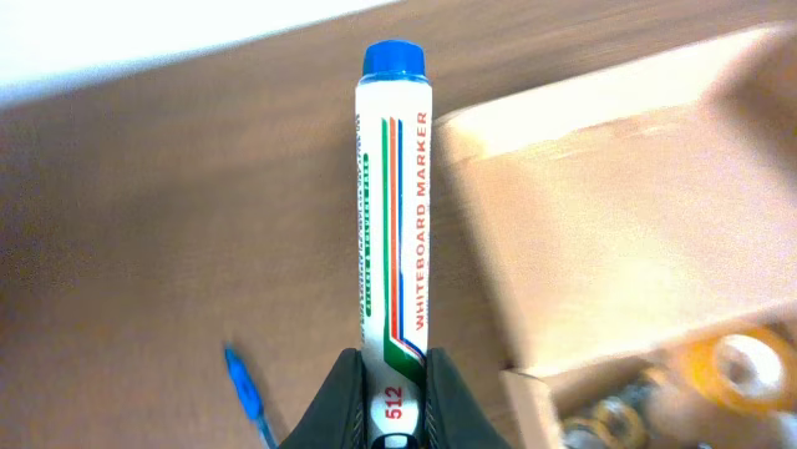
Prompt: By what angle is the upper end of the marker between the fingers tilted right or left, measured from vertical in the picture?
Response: 1° left

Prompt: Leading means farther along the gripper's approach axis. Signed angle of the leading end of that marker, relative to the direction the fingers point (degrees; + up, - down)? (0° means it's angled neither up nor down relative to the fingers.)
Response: 73

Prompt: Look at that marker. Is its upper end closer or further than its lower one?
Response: Closer

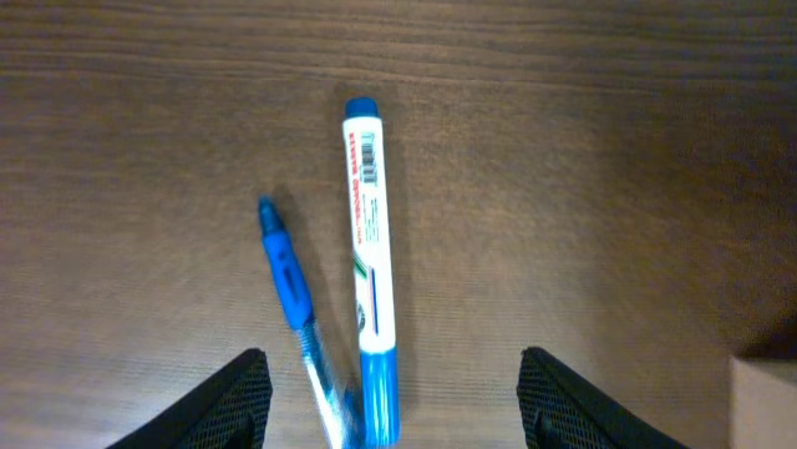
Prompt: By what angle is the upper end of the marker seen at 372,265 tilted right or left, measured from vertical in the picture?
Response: 3° left

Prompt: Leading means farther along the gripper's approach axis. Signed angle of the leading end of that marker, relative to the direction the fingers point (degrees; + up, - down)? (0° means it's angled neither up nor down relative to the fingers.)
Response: 64

